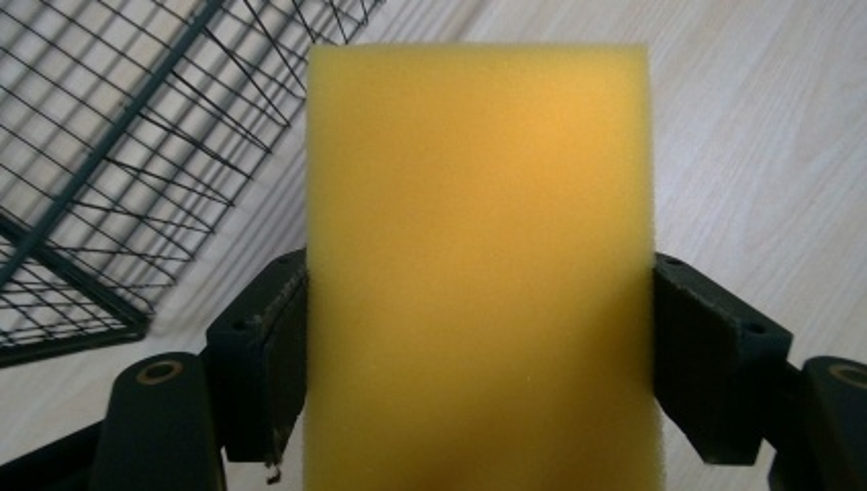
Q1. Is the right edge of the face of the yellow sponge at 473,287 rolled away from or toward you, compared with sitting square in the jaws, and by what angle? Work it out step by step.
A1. Normal (right, down, forward): (-0.01, 0.01, -1.00)
Line between the fingertips: (1.00, 0.00, 0.00)
Result: 0 degrees

